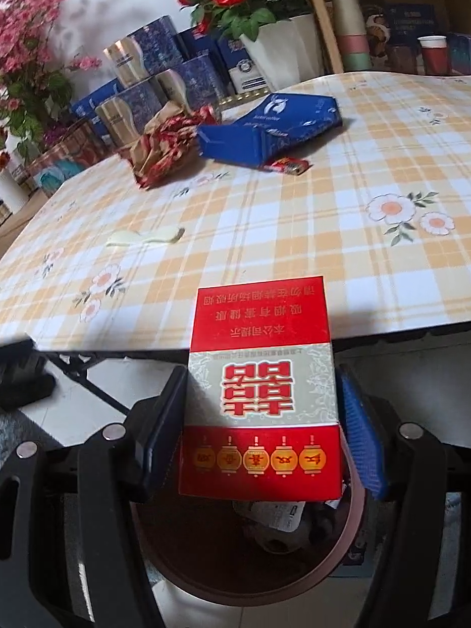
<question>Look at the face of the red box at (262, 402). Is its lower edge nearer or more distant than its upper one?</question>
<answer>nearer</answer>
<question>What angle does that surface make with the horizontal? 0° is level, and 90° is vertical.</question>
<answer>10°</answer>
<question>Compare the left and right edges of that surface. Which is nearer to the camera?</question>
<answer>the right edge</answer>
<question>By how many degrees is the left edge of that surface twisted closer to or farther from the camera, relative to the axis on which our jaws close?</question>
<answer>farther from the camera by 10°</answer>
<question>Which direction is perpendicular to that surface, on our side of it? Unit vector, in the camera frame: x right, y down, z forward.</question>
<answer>x=-0.24, y=-0.50, z=-0.83</answer>
